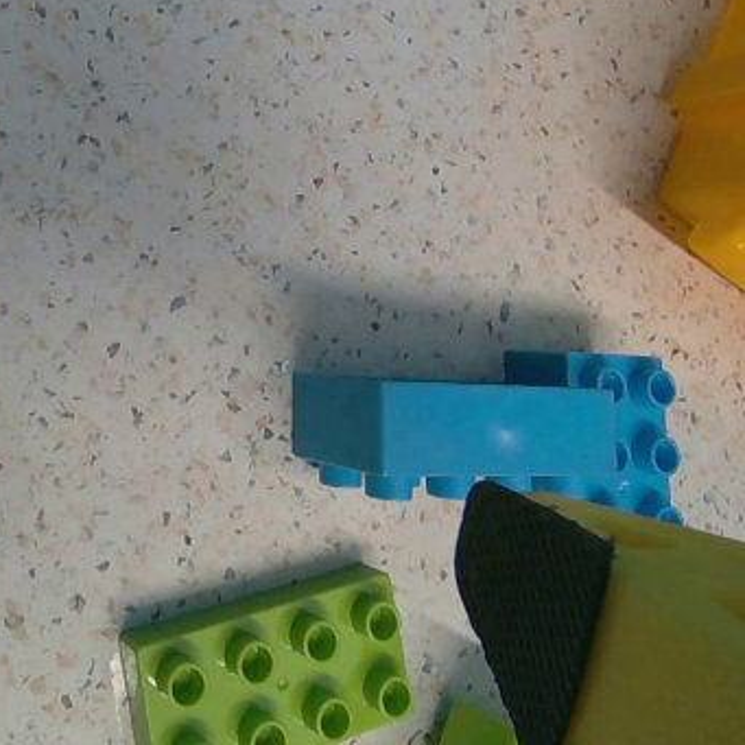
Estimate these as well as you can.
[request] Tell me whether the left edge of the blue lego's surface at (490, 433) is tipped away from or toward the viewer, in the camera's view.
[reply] toward
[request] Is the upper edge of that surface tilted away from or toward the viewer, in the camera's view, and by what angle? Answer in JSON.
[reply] {"direction": "toward", "degrees": 4}
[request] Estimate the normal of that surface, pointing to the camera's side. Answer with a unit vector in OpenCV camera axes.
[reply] [0.62, 0.01, -0.79]
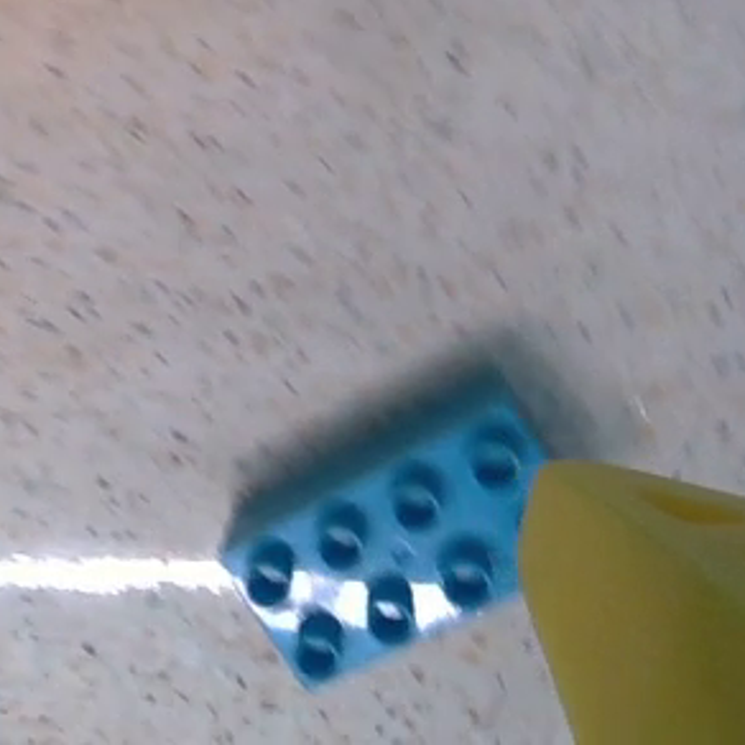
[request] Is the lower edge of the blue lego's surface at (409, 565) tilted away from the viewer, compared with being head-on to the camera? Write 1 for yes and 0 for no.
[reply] 1
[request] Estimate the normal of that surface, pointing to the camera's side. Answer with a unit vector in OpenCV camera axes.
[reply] [0.00, 0.27, -0.96]
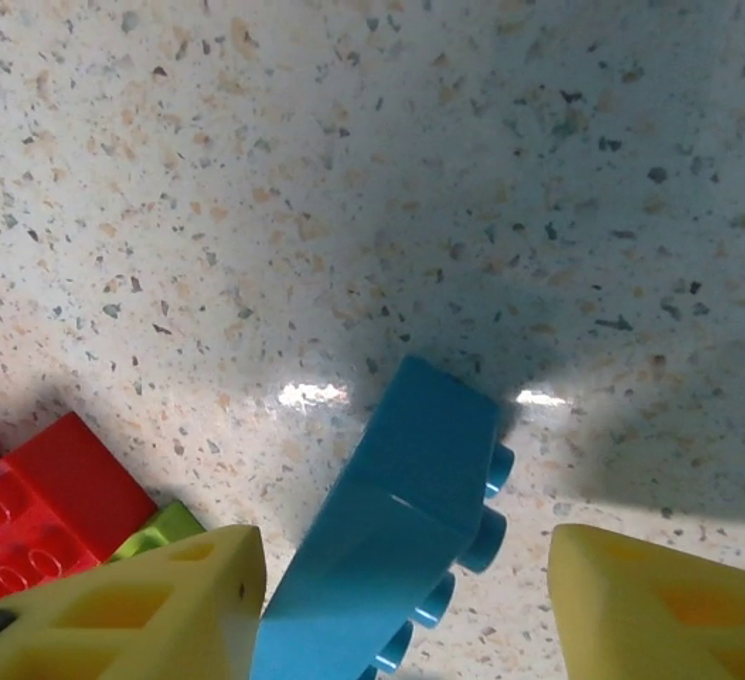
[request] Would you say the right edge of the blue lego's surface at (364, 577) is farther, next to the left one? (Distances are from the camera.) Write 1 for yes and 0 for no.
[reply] 0
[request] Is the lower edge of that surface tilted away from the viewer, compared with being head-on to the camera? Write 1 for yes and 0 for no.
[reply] 1
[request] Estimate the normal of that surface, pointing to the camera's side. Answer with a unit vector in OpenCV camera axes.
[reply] [-0.26, 0.45, -0.86]
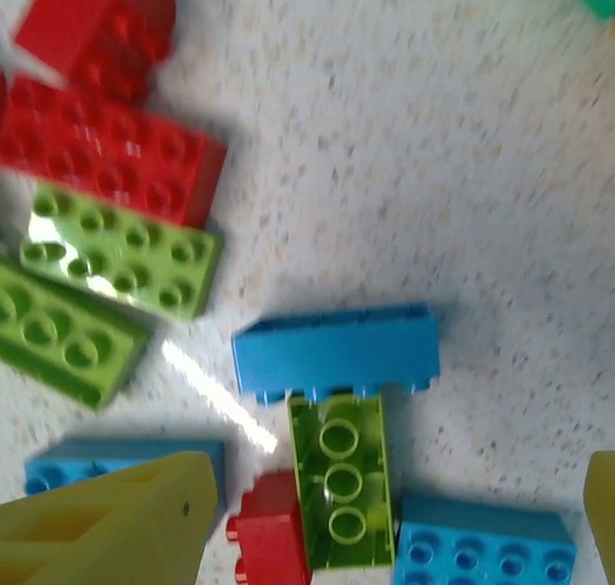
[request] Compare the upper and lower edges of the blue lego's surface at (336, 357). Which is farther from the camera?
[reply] lower
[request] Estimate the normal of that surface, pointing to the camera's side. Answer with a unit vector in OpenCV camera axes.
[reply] [-0.18, 0.14, -0.97]
